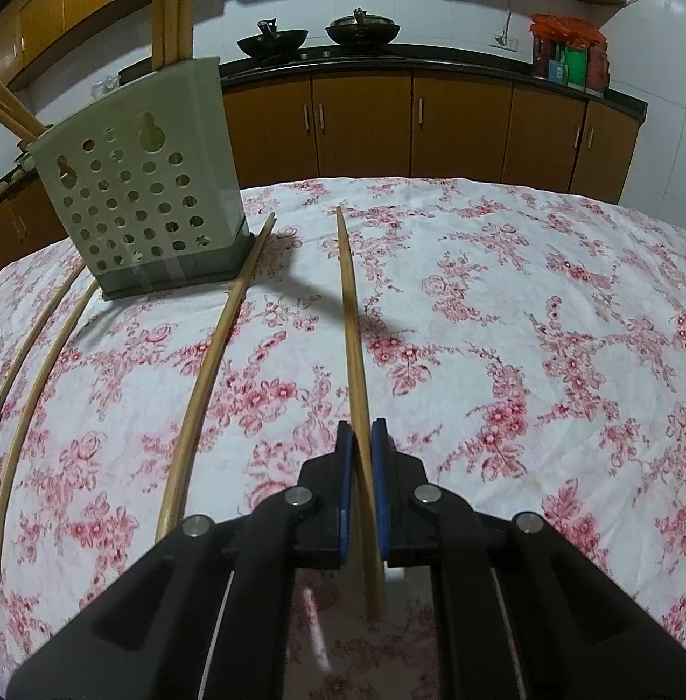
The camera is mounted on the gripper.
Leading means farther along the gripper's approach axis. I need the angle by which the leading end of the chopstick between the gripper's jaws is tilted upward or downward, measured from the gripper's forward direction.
34 degrees up.
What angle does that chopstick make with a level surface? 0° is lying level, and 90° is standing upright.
1 degree.
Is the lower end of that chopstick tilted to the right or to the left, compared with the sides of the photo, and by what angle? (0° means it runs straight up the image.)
5 degrees right.
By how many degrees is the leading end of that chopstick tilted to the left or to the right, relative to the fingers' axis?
6 degrees left.
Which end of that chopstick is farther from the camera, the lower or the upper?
Upper.
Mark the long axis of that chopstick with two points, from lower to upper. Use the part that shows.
column 378, row 620 and column 341, row 206
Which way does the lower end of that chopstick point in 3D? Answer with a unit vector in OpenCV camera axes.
x=0.04, y=0.75, z=-0.66
